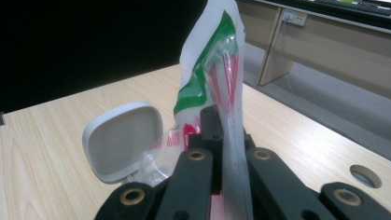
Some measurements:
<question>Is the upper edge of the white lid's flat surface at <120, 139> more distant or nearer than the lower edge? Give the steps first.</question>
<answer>Normal (right, down, forward): [0.68, 0.50, -0.54]
Result: nearer</answer>
